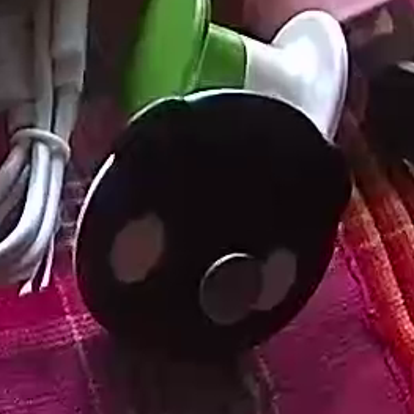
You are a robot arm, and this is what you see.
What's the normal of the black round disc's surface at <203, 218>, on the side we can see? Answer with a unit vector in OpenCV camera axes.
[0.45, 0.35, -0.82]
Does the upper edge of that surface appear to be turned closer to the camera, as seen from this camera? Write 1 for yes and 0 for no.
1
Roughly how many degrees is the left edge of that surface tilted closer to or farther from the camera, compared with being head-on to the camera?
Closer to the camera by 29°
